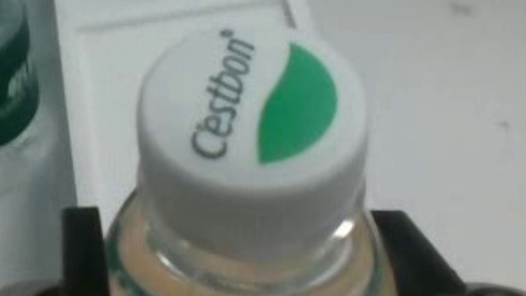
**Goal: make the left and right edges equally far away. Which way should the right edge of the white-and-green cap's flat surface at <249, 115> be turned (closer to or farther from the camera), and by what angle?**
turn it closer to the camera by 4°

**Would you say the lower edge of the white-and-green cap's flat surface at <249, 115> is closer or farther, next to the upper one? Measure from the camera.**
closer

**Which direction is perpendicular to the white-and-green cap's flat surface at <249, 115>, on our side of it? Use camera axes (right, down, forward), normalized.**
(0.07, -0.60, -0.80)

